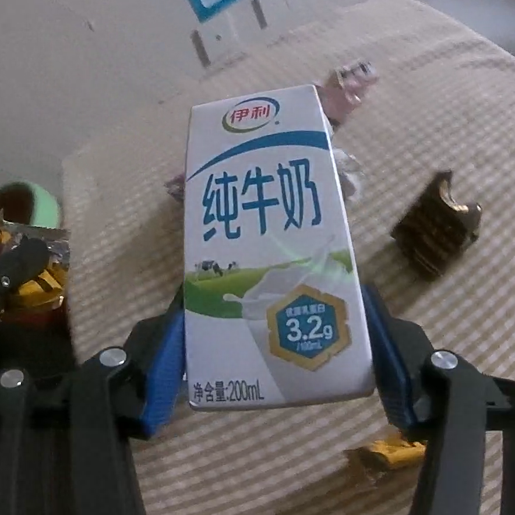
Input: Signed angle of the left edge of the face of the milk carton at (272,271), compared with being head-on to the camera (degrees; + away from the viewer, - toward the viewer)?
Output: 8
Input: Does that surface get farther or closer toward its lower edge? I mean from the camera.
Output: closer
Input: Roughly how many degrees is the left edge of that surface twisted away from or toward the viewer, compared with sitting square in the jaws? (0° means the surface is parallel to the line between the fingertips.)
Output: away by 7°
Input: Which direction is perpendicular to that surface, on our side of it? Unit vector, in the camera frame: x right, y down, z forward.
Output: [-0.17, -0.30, -0.94]
